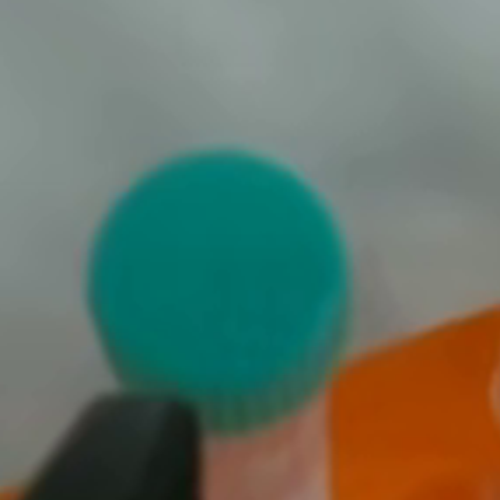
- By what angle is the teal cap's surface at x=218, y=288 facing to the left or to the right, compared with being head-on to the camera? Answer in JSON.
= {"direction": "left", "degrees": 9}
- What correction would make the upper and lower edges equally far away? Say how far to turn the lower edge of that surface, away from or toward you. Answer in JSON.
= {"turn": "away", "degrees": 31}
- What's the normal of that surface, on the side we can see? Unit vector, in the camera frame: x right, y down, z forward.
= [-0.13, -0.52, -0.84]
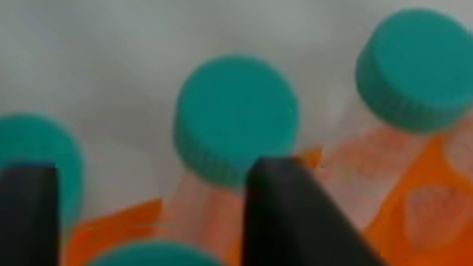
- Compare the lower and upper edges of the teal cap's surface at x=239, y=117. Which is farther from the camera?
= The upper edge.
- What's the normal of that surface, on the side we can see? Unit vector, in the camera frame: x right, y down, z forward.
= [0.15, -0.45, -0.88]
